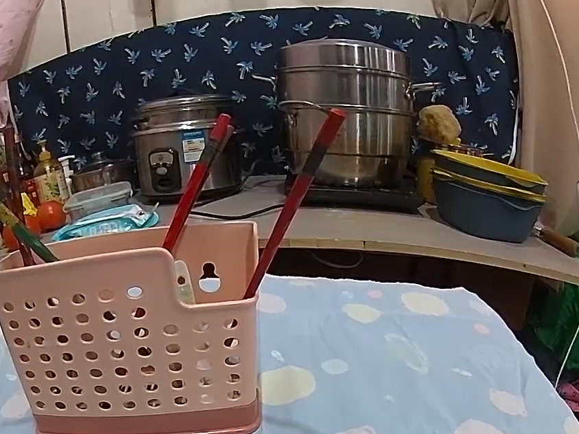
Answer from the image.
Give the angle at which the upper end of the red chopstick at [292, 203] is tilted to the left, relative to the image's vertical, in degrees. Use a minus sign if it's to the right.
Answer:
-26
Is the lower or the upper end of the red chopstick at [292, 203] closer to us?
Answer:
upper
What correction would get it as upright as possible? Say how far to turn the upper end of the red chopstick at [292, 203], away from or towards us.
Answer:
turn it away from us by 17 deg
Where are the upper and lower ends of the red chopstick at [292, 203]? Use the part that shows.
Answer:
[339, 110] and [247, 299]
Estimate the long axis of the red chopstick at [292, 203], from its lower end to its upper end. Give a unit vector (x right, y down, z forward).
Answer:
x=0.37, y=-0.80, z=-0.48
